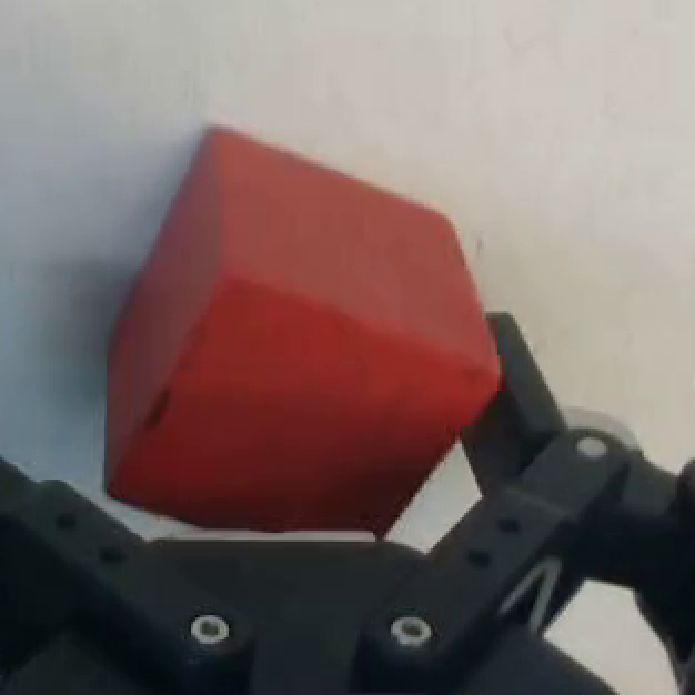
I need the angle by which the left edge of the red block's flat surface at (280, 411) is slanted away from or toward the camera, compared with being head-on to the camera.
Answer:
3 degrees toward
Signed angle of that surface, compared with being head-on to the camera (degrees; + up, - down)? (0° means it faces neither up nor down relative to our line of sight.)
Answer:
-37
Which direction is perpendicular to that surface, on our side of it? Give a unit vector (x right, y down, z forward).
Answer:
x=0.08, y=0.57, z=-0.82
